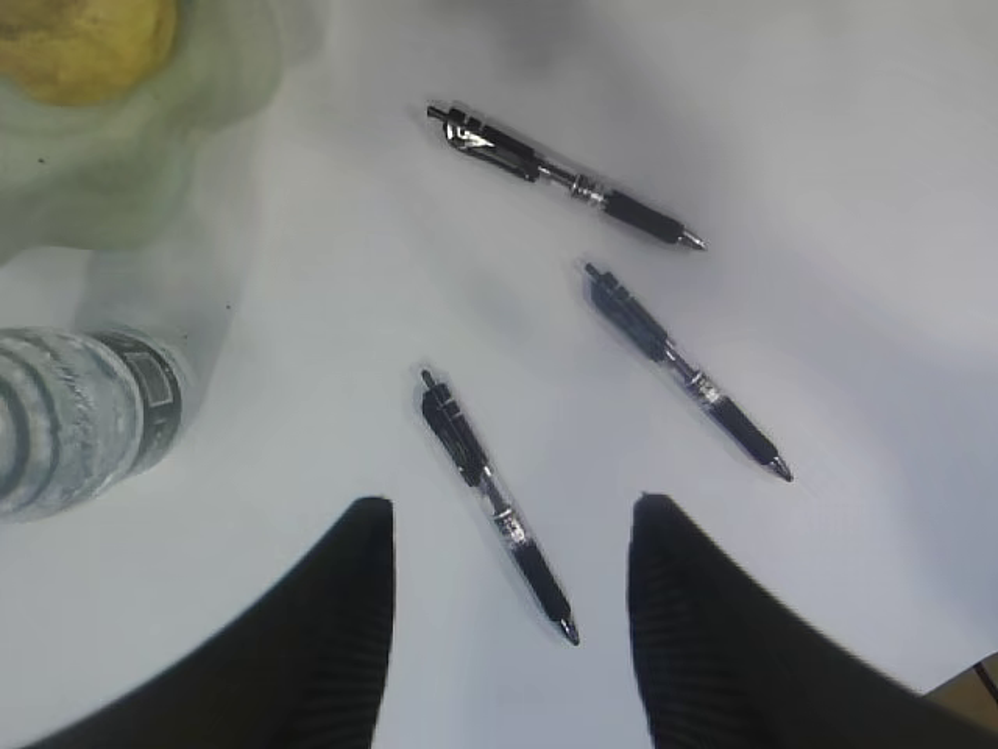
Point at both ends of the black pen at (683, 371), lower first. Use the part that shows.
(792, 480) and (583, 269)
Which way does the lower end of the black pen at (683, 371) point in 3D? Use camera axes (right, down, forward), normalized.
[0.71, 0.69, 0.16]
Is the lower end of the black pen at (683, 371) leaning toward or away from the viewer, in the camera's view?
Away
